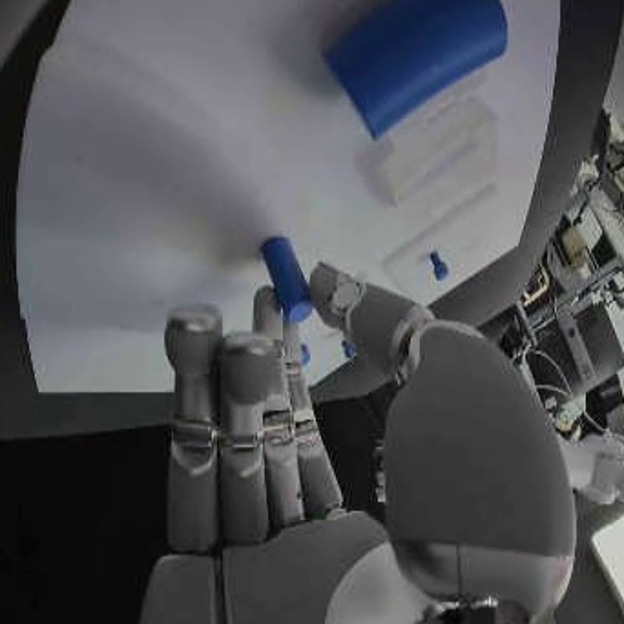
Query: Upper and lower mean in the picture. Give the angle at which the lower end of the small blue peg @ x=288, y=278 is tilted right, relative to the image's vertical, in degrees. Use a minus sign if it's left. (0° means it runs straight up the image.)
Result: 21
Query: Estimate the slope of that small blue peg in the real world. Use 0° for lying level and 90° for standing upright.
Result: 82 degrees
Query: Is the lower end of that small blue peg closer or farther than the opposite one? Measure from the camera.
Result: closer
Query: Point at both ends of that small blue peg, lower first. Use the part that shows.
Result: x=303, y=320 and x=272, y=236
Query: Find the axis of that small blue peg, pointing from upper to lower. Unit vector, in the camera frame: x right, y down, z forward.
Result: x=0.39, y=0.76, z=-0.52
